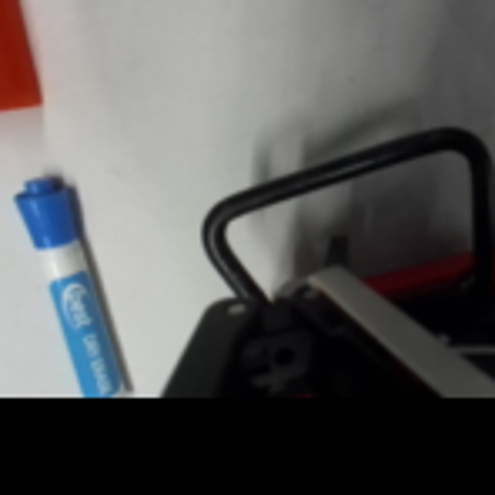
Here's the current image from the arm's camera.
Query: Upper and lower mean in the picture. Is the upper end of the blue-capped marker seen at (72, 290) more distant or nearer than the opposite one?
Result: nearer
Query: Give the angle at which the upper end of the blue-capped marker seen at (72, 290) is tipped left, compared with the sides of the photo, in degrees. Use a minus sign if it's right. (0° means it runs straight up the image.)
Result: 17
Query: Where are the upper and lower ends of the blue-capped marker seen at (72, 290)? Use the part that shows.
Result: (38, 181) and (107, 400)
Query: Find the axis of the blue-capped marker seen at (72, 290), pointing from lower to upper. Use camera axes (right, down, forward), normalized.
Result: x=-0.16, y=-0.91, z=-0.39
